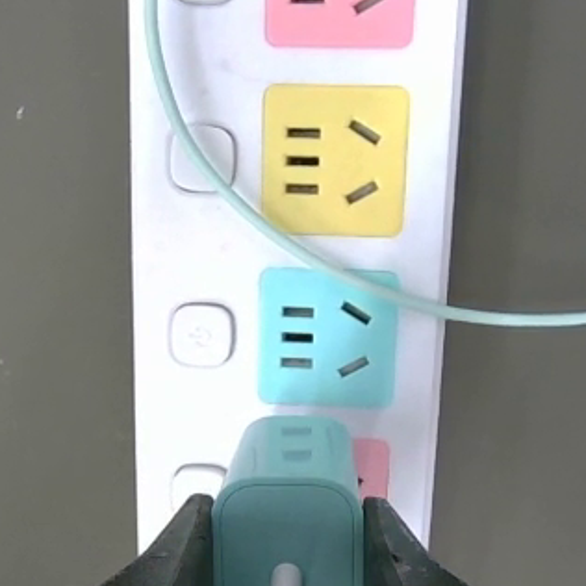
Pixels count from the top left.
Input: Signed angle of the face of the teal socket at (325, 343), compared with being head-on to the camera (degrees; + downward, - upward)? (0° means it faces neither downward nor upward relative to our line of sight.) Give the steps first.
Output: Normal (right, down, forward): (-0.09, 0.03, -1.00)
Result: 6
